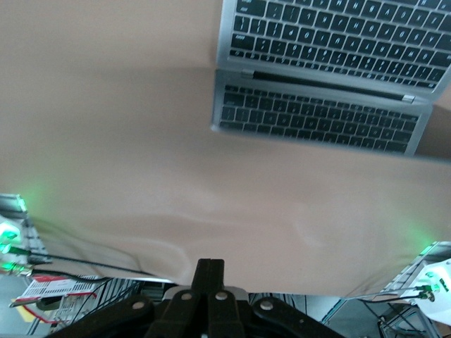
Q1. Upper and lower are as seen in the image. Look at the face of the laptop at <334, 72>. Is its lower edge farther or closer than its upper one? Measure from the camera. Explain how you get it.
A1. Normal (right, down, forward): (0.00, 0.64, -0.77)
Result: farther

